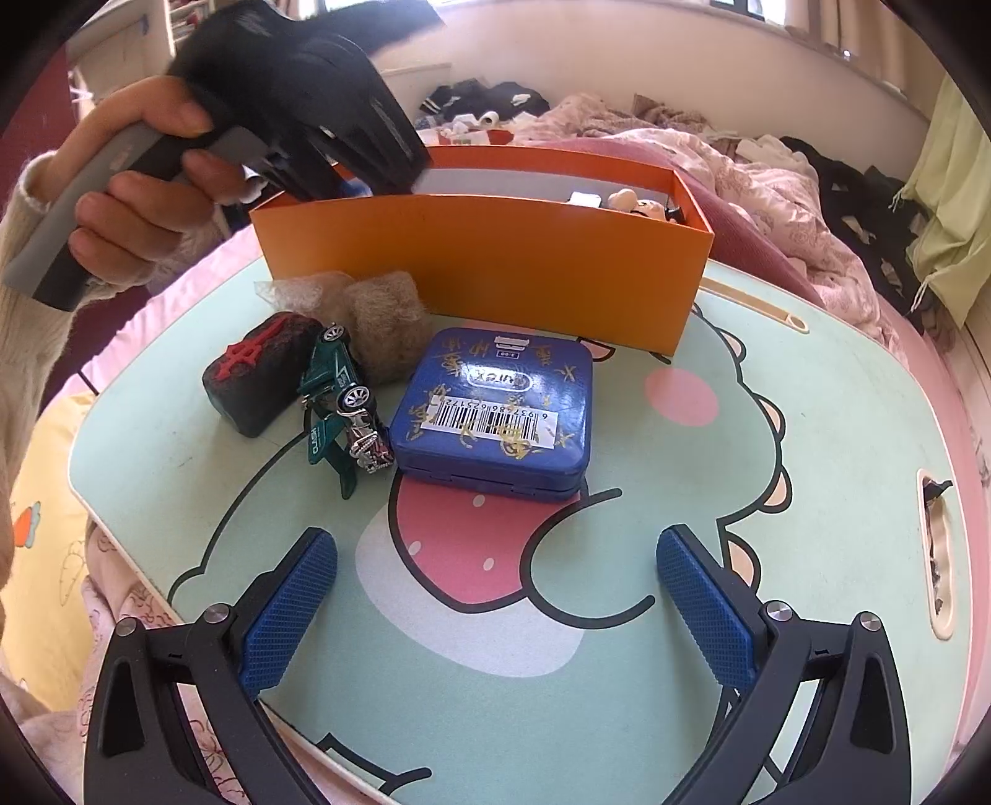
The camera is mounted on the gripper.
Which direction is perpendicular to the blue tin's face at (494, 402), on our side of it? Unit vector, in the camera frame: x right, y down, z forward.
[-0.01, -0.65, -0.76]

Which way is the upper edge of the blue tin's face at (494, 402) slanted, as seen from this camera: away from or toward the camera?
Away from the camera

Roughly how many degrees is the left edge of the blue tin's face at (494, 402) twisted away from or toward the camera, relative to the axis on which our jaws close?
Away from the camera by 1 degree

